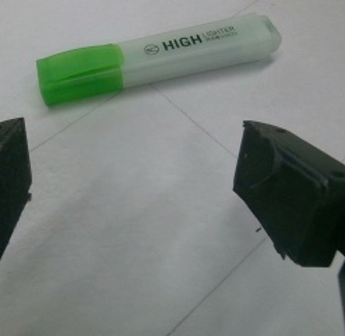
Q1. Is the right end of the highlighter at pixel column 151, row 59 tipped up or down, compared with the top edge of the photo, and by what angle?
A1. up by 12°

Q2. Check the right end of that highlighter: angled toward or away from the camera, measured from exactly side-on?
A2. away

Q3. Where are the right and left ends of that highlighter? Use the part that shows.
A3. column 281, row 31 and column 38, row 84

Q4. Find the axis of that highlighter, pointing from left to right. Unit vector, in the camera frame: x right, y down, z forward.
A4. [0.94, -0.23, 0.24]

